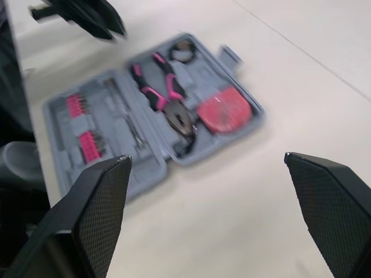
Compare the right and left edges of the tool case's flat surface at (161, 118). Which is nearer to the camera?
right

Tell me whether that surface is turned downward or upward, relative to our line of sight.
up

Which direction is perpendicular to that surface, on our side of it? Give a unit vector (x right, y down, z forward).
x=-0.21, y=-0.53, z=-0.82

